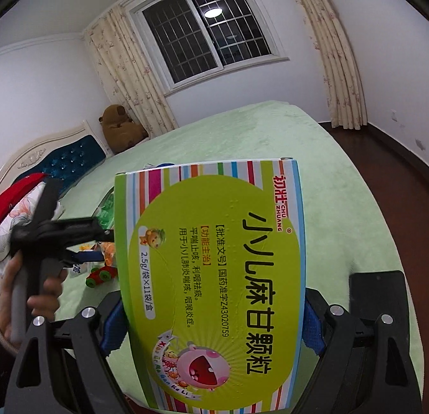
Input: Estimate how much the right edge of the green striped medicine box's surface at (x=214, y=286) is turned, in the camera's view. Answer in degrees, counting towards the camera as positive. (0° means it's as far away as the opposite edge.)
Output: 4
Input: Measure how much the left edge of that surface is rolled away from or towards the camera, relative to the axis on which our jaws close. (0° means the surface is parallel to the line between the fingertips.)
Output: 5° away
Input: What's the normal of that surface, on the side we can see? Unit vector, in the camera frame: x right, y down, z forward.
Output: (-0.08, -0.13, -0.99)
